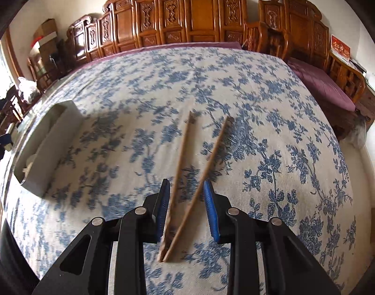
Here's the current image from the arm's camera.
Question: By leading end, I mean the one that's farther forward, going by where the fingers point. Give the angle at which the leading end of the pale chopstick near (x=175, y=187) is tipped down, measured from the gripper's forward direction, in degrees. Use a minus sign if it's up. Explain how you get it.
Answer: Ends: upper (x=190, y=111); lower (x=161, y=261)
Axis, lower to upper (right, down, forward): (0.15, -0.81, 0.57)
Fingers: (-0.01, -0.25, 0.97)
Result: -40

